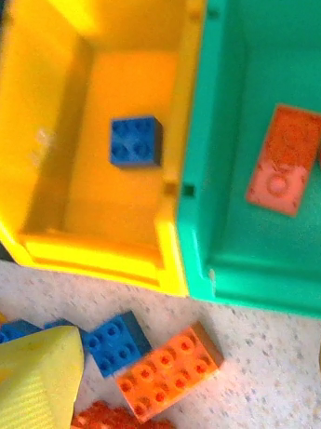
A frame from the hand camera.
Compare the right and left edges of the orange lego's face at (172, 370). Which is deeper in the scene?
the left edge

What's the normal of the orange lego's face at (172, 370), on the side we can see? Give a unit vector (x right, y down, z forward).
x=-0.35, y=-0.11, z=-0.93

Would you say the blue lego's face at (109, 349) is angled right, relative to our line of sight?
no

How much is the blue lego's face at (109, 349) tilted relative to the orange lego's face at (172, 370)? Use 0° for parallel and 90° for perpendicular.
3°

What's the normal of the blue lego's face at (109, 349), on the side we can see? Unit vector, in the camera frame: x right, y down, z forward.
x=-0.30, y=-0.13, z=-0.94

